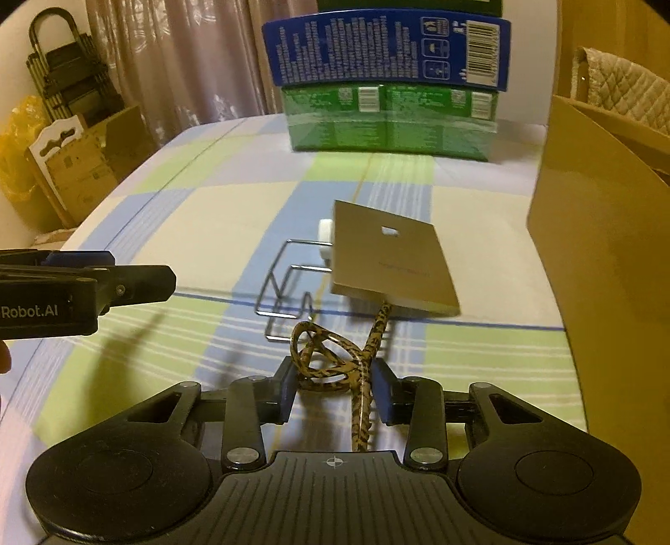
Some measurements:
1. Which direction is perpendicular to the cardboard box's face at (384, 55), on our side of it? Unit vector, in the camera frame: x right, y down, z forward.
x=-0.24, y=0.72, z=-0.65
